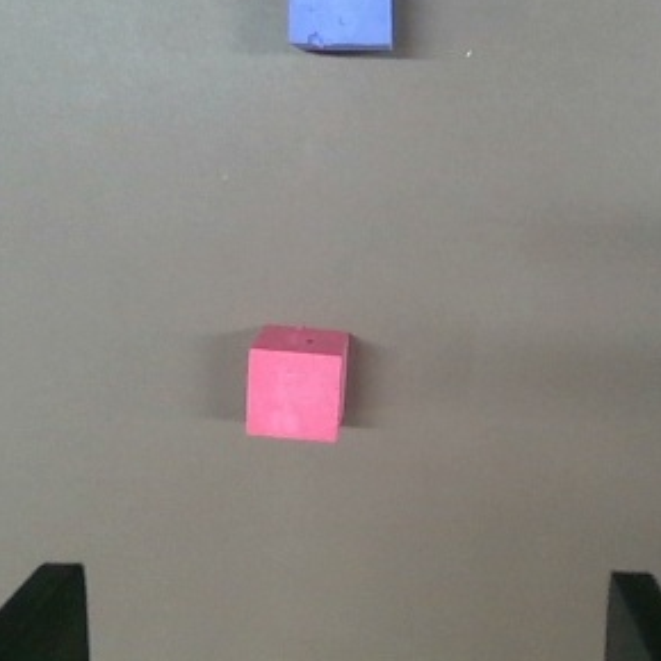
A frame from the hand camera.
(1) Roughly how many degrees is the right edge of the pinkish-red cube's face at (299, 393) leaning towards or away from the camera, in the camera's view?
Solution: 7° towards
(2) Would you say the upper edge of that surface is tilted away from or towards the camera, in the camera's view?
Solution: Towards
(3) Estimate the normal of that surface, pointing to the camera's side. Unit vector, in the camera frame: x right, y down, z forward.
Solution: x=-0.08, y=0.24, z=-0.97
